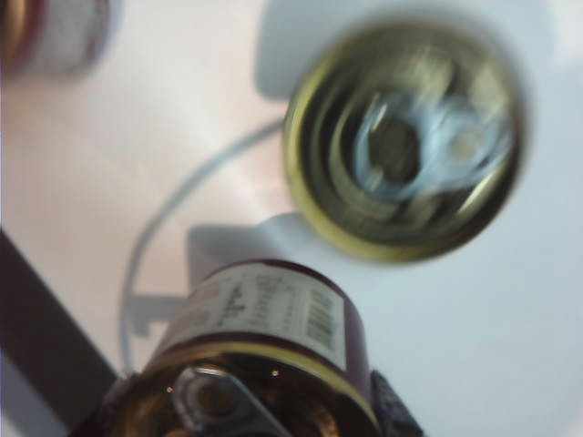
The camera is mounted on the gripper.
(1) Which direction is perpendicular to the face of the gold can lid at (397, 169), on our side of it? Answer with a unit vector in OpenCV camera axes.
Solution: x=-0.15, y=0.30, z=-0.94
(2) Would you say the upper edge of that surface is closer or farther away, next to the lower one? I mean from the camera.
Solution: Closer.
